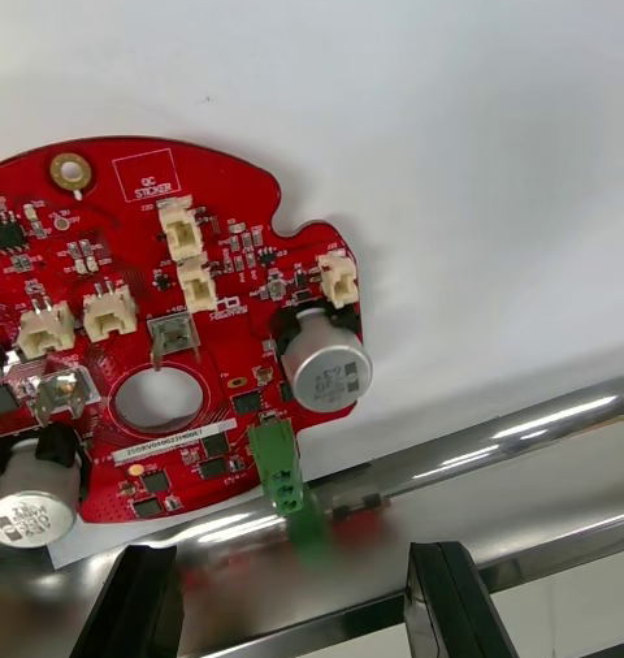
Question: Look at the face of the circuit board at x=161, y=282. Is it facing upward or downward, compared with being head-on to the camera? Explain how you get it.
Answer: Normal (right, down, forward): x=0.22, y=0.53, z=-0.82
Result: down

